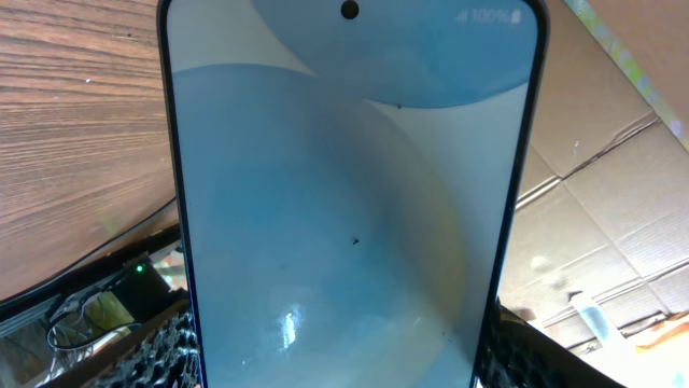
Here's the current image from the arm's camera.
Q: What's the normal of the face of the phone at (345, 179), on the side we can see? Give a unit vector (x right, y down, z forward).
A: [-0.03, 0.29, -0.96]
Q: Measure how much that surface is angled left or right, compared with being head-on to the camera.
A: 2 degrees left
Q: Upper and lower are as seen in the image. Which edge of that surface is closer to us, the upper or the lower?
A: the upper edge
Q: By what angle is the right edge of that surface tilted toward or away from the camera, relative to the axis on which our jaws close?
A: 1 degree toward the camera
